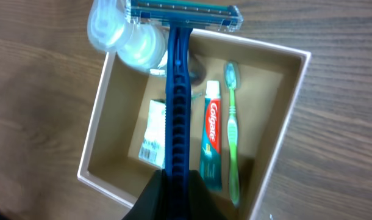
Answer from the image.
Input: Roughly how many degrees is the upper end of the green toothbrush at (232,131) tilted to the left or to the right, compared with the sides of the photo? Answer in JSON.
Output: {"direction": "left", "degrees": 1}
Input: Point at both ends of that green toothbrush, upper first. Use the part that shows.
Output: (231,61) and (234,206)
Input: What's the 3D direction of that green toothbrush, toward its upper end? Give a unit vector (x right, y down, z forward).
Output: (-0.03, -1.00, -0.03)
